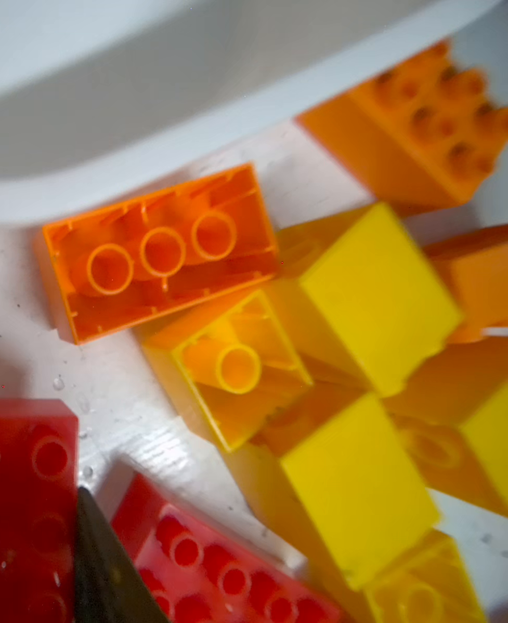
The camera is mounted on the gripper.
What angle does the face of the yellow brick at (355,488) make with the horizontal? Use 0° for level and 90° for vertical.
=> 1 deg
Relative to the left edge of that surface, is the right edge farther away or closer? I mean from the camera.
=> farther away
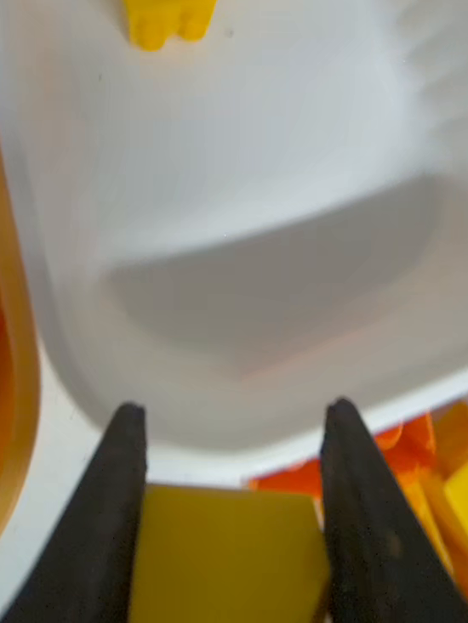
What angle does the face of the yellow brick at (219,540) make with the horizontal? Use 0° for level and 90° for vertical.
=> 38 deg
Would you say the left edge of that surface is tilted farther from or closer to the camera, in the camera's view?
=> closer
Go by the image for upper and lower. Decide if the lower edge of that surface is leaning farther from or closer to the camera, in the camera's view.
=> closer
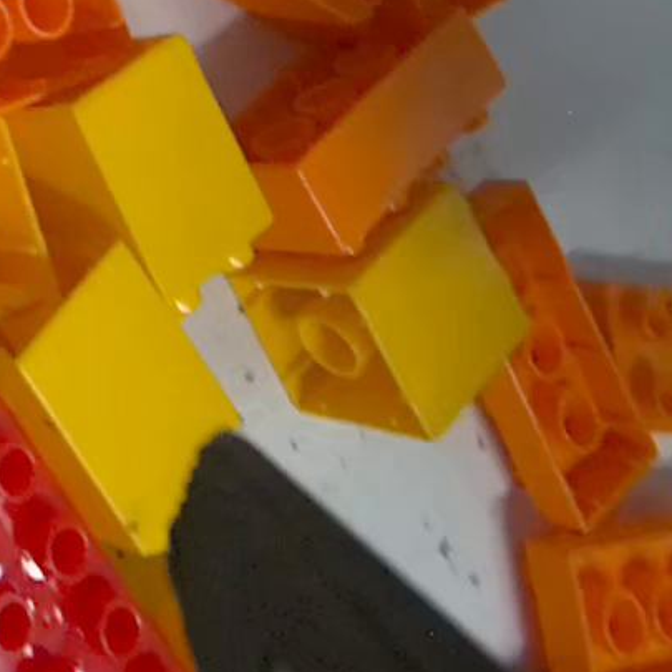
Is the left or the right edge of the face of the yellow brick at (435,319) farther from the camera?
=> right
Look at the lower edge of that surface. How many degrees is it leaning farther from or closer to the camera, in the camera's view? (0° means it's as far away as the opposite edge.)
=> 1 deg farther
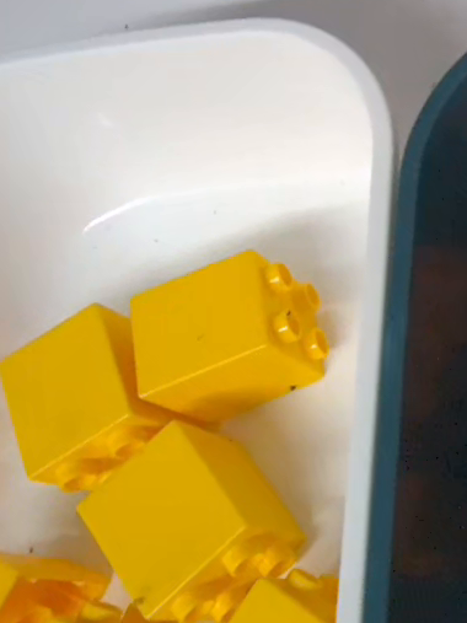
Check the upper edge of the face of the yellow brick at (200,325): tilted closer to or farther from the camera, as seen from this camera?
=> farther
